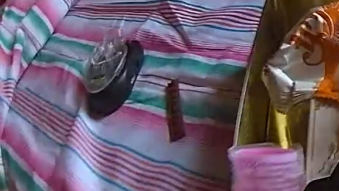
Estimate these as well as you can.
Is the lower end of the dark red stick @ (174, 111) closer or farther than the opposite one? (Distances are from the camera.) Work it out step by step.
Ends: lower (178, 141); upper (171, 80)
Axis, upper to lower (right, down, forward): [0.04, 0.68, -0.74]
Result: Closer.
